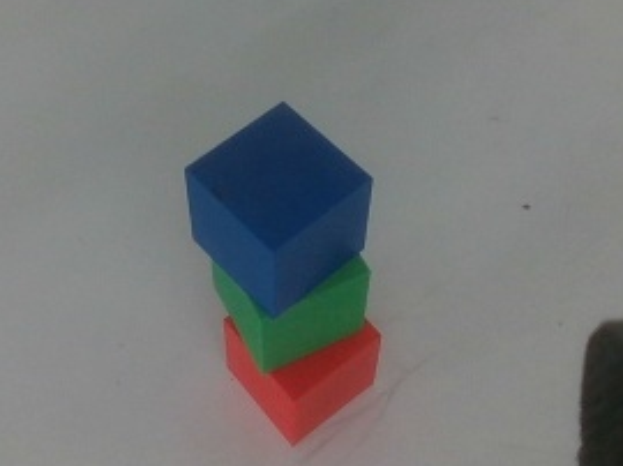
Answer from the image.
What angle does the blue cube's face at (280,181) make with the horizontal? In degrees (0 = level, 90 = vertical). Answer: 8°.
